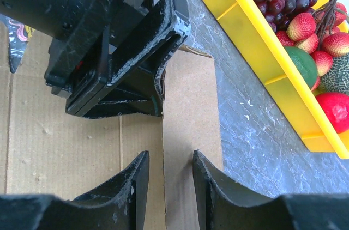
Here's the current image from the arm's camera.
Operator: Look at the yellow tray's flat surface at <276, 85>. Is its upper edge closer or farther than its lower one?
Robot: Closer
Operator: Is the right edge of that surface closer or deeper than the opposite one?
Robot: Closer
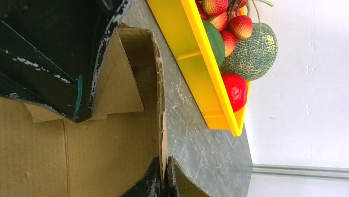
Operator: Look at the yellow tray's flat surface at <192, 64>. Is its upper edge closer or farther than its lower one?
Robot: Closer
